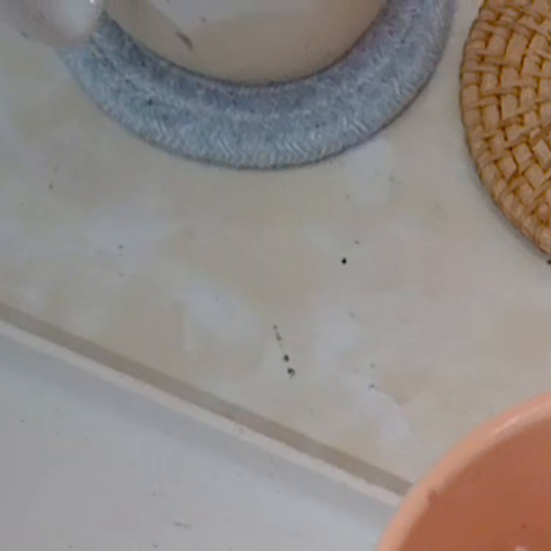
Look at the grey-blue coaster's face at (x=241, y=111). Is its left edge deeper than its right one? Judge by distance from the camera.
yep
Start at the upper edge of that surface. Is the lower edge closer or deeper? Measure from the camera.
closer
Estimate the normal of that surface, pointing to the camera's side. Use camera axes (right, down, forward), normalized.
[-0.24, -0.64, -0.73]
